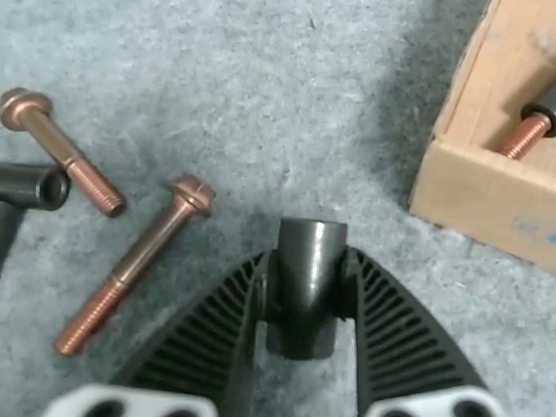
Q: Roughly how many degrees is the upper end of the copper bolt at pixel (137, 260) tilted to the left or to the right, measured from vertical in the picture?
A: right by 40°
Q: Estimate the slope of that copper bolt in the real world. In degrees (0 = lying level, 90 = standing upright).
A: 4°
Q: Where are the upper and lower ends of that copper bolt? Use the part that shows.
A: (203, 181) and (60, 353)
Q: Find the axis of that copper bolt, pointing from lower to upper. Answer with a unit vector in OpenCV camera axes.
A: (0.59, -0.79, 0.17)
